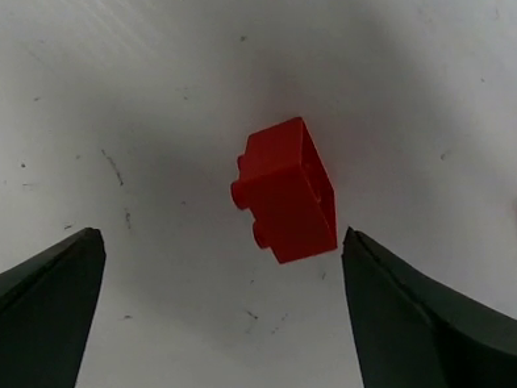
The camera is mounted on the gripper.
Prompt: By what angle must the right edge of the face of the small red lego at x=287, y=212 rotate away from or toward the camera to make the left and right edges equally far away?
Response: turn it 3° away from the camera

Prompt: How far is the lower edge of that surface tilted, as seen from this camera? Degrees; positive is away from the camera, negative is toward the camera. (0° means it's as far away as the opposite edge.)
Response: 34

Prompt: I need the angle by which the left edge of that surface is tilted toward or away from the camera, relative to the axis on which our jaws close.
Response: 6° away

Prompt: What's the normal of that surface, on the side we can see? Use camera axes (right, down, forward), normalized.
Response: x=-0.08, y=0.53, z=-0.84

